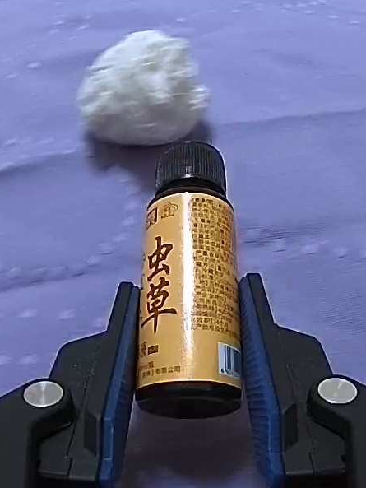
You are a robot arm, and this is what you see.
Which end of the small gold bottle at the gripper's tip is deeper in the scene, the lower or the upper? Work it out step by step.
Ends: upper (193, 141); lower (183, 418)
Axis, lower to upper (right, down, forward): x=0.04, y=-0.83, z=0.55
Result: upper
